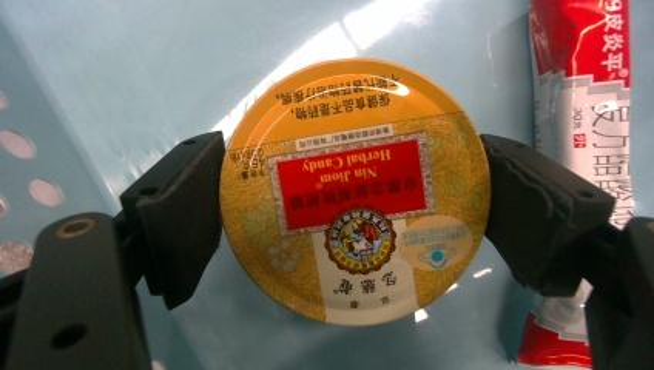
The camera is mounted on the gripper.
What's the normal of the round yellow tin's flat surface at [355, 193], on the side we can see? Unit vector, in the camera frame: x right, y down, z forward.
x=0.02, y=0.08, z=-1.00
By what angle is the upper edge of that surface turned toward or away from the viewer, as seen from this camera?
toward the viewer by 6°
